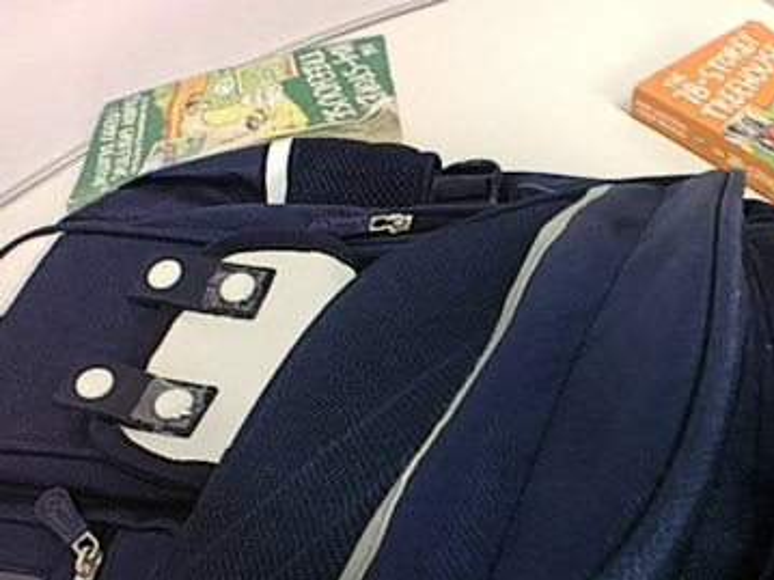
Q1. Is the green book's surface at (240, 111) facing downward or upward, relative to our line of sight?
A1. Up.

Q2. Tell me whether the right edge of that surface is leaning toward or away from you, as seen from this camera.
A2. Toward.

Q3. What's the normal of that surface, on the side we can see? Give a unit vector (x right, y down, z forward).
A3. x=-0.16, y=-0.71, z=-0.69

